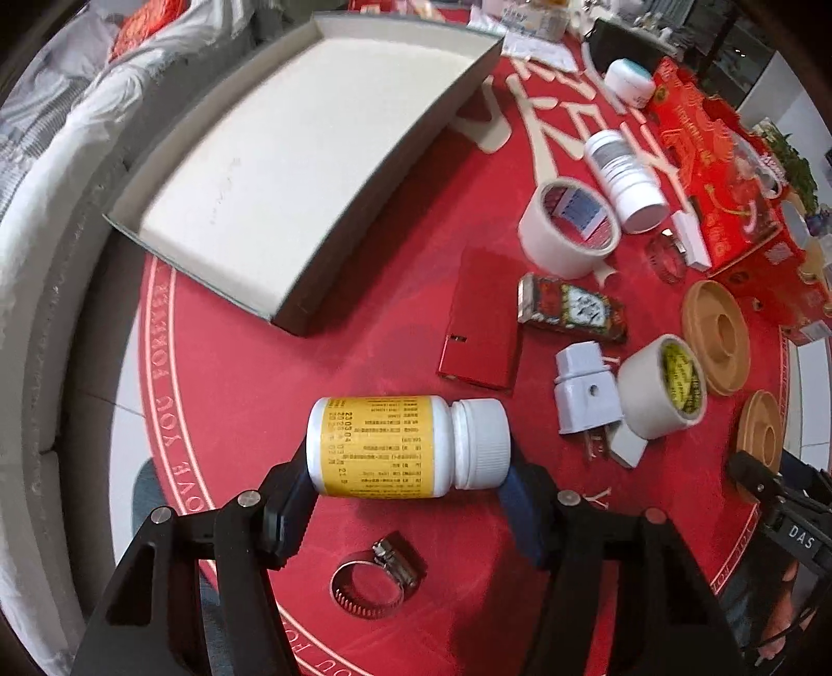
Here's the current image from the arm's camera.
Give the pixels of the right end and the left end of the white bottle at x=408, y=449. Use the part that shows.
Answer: x=510, y=443 and x=306, y=447
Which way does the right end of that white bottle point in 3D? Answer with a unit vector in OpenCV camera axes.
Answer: x=1.00, y=0.00, z=0.08
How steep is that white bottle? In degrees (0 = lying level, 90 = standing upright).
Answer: 3°
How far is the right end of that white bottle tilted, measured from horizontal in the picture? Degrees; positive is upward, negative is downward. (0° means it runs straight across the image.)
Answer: 1
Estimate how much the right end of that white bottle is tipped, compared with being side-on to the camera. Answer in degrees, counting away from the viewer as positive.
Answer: 3
